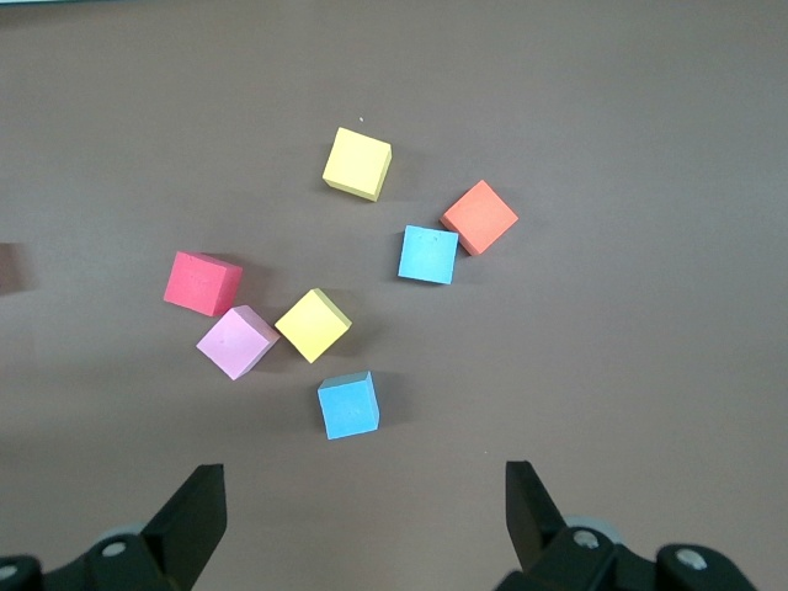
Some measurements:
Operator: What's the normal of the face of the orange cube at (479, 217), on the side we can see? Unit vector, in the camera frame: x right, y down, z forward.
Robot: (-0.02, 0.05, -1.00)
